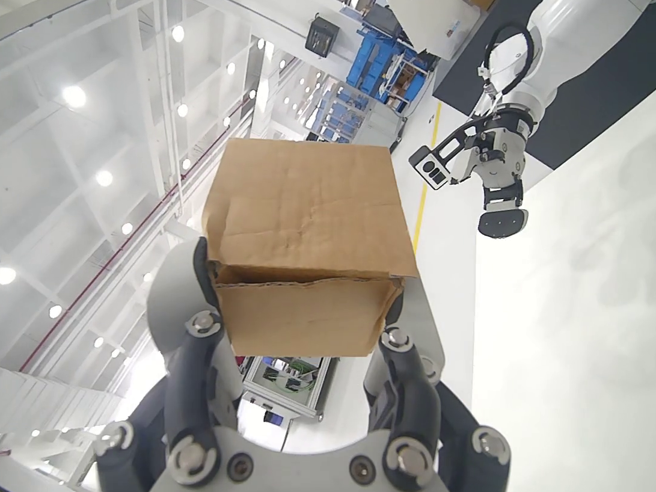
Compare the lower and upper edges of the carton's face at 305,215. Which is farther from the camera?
The upper edge.
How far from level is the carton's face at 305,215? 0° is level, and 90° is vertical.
76°.
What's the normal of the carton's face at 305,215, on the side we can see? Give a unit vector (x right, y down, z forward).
(0.10, -0.58, -0.81)
